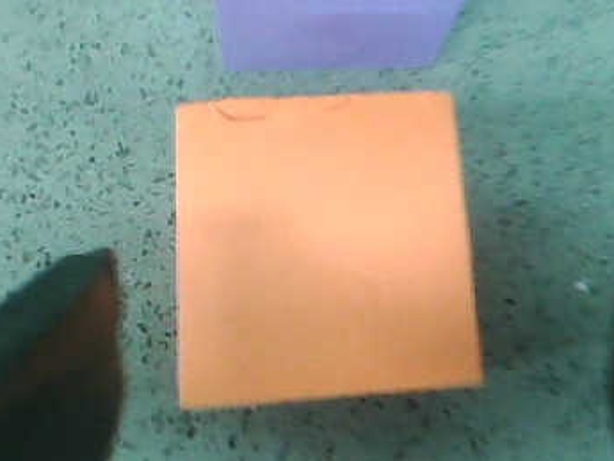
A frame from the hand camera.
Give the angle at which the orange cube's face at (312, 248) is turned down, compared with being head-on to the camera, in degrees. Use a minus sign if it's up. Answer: -9
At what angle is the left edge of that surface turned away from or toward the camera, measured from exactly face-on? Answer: Toward the camera by 1 degree
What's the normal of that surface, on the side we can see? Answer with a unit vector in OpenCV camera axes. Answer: (0.02, -0.17, -0.99)
